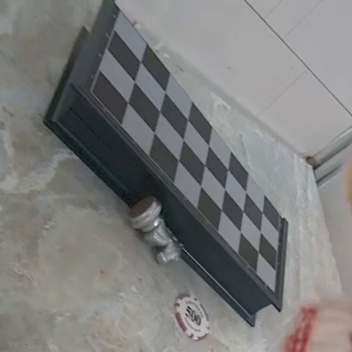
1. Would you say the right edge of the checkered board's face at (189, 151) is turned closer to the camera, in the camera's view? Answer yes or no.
No
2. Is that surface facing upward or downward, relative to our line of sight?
Up
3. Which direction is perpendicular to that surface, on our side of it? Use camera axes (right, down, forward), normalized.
(0.69, -0.51, -0.51)
